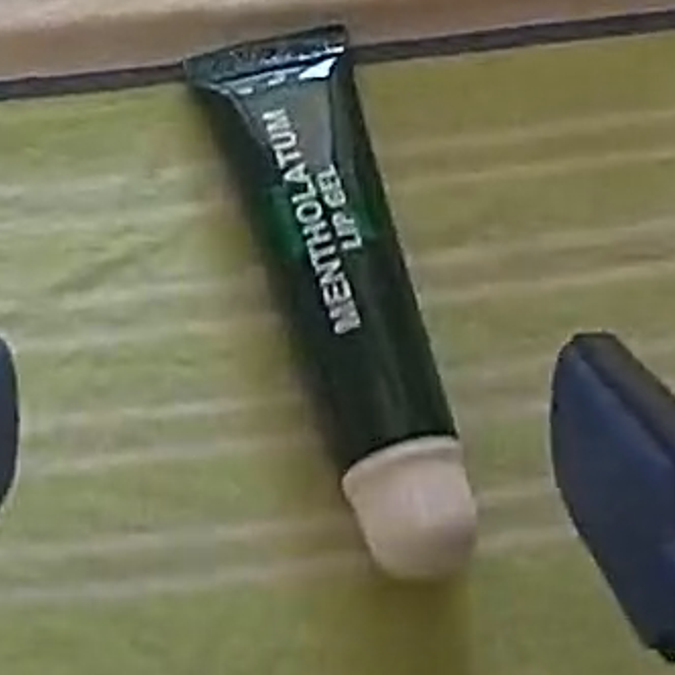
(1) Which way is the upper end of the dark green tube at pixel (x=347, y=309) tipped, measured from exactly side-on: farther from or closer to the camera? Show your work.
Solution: Ends: upper (x=257, y=38); lower (x=438, y=578)
Axis, lower to upper (right, down, forward): x=-0.29, y=-0.88, z=0.38
Result: Farther
